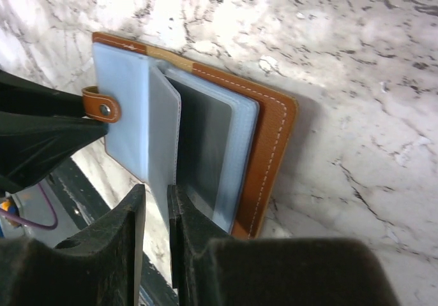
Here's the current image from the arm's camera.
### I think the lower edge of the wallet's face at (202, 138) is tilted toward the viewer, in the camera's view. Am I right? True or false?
False

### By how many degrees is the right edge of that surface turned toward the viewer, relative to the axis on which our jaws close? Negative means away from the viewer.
51

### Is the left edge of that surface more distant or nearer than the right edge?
More distant

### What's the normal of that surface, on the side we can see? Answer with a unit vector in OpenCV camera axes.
(-0.65, 0.28, -0.70)

